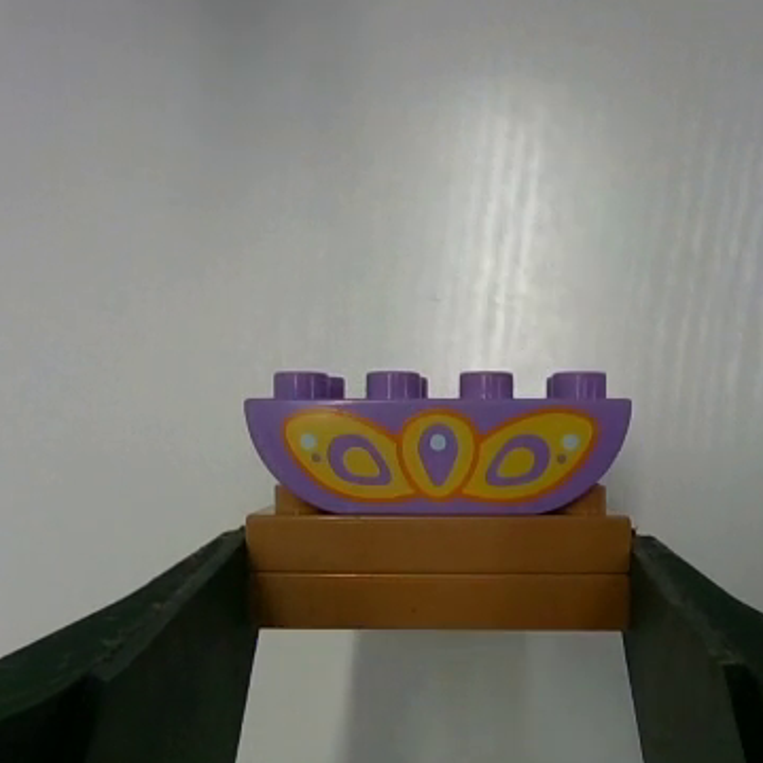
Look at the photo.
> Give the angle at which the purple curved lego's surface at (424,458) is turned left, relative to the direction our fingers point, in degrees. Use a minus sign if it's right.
0
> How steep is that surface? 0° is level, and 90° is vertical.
10 degrees.
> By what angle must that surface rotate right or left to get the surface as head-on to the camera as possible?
Turn it 4 degrees right.
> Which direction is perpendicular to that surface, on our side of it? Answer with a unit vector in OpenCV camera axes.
x=-0.11, y=0.02, z=-0.99
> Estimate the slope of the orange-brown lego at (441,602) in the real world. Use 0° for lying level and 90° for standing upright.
7 degrees.
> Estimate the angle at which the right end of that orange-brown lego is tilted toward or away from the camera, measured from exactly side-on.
2 degrees toward the camera.
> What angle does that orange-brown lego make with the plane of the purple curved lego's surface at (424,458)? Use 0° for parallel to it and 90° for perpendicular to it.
0 degrees.
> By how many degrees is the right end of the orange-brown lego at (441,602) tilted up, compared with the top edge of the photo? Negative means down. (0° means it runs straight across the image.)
0
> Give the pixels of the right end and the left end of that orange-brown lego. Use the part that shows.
(629,601) and (250,603)
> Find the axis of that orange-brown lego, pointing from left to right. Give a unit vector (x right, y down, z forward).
x=0.99, y=-0.01, z=-0.11
